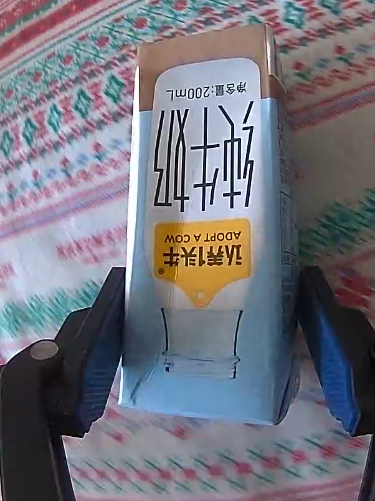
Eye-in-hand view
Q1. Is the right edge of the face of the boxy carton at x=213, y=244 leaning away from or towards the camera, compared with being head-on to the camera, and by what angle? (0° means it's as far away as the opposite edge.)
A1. 14° towards

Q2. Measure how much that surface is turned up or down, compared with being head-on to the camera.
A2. 6° up

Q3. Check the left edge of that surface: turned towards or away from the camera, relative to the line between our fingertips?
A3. away

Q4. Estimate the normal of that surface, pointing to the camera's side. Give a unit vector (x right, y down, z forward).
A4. x=-0.30, y=-0.09, z=-0.95

